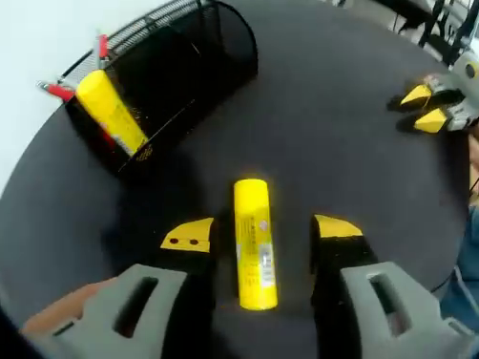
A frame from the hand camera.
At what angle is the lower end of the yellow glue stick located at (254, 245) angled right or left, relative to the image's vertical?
5° right
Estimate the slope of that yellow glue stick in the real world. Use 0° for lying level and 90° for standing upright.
1°
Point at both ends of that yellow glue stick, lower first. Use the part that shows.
(260, 310) and (250, 178)
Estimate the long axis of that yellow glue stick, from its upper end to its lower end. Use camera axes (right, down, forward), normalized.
x=0.04, y=0.95, z=-0.31
